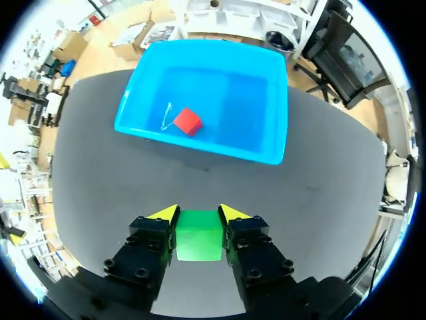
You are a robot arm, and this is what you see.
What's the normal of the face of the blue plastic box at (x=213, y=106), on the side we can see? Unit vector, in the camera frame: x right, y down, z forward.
(-0.08, -0.04, -1.00)

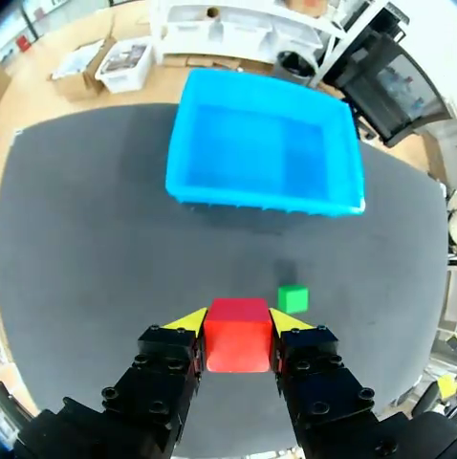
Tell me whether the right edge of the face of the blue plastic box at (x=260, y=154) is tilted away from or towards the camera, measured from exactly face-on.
Away from the camera

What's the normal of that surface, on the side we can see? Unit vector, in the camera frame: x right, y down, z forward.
(0.13, -0.04, -0.99)

